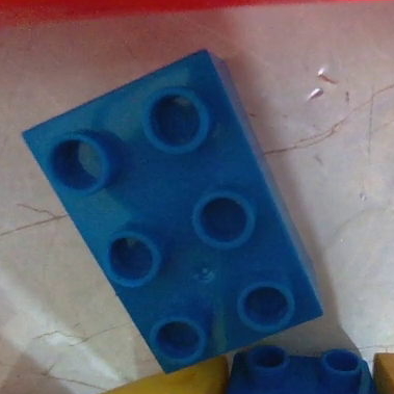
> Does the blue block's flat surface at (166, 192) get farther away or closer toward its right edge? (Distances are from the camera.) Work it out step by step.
Normal (right, down, forward): x=-0.15, y=0.19, z=-0.97
Result: closer
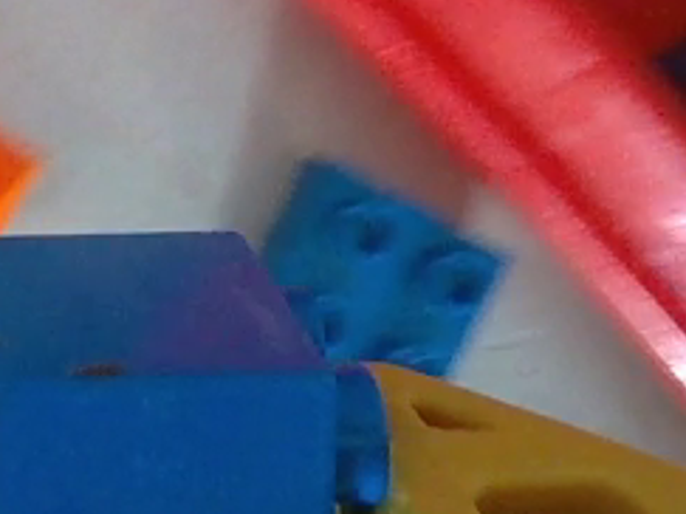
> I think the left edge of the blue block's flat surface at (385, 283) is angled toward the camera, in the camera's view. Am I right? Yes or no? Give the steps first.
Normal (right, down, forward): x=0.27, y=0.12, z=-0.96
Result: yes
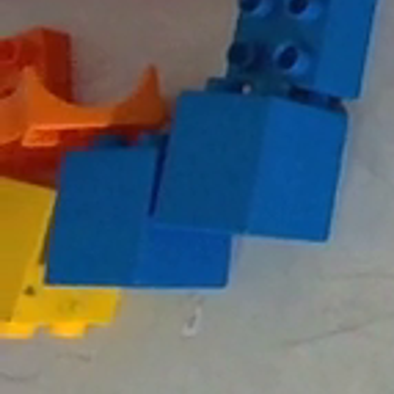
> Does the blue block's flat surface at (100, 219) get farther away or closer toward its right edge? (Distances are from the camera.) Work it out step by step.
Normal (right, down, forward): x=-0.68, y=-0.12, z=-0.72
Result: closer
